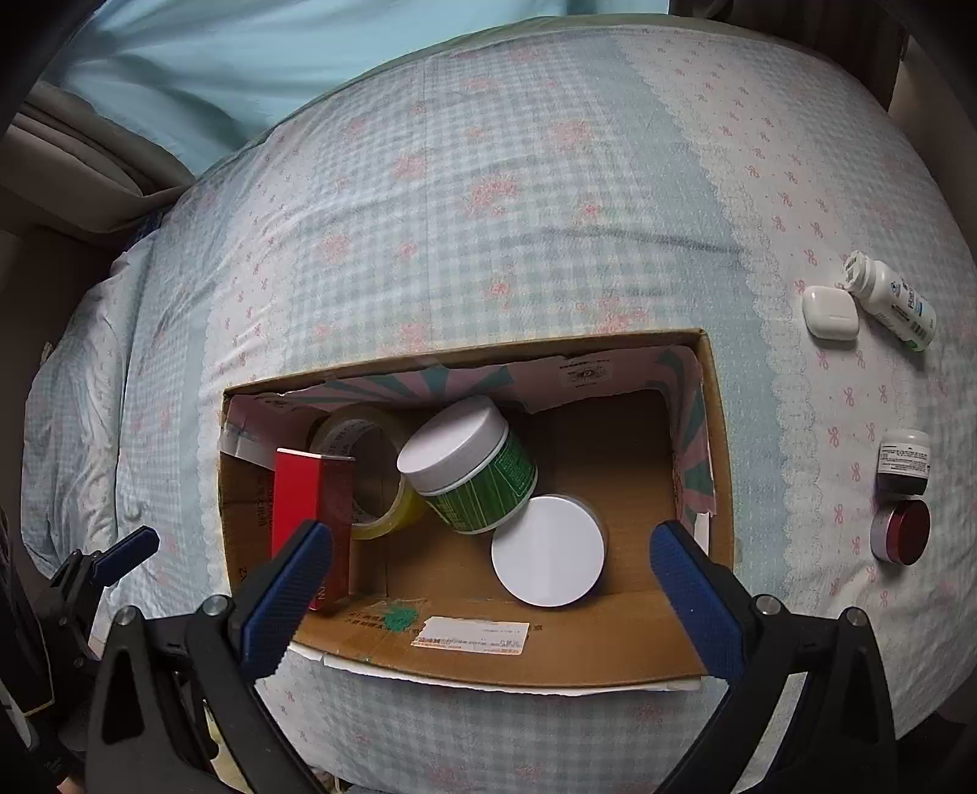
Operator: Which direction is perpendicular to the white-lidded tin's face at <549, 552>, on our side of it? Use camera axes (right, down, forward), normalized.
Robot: (-0.34, -0.18, -0.92)
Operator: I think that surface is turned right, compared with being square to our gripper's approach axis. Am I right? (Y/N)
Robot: N
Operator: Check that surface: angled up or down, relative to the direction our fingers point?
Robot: Up.
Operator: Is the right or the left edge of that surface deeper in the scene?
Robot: Left.
